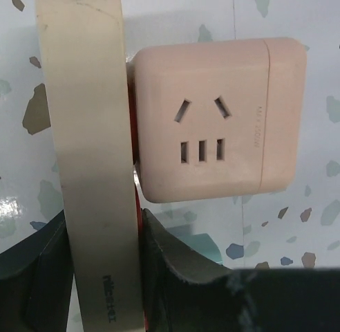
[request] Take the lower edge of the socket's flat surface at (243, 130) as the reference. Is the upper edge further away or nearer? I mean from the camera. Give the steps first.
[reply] Normal (right, down, forward): (0.19, 0.28, -0.94)
Result: nearer
